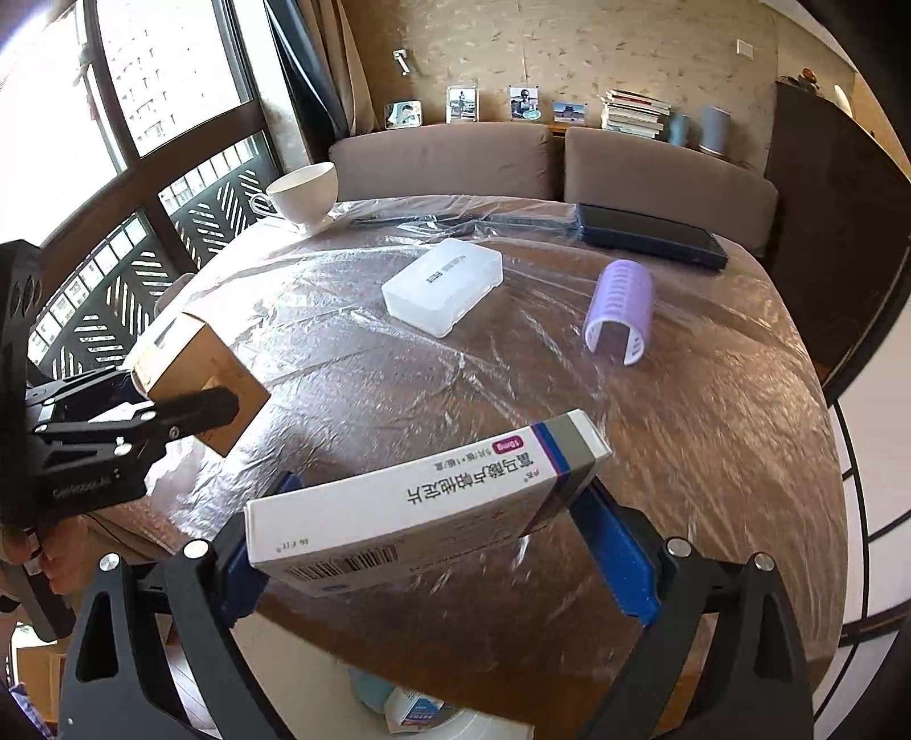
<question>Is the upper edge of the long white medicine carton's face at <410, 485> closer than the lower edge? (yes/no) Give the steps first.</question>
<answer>Normal (right, down, forward): x=0.04, y=-0.60, z=-0.80
Result: no</answer>
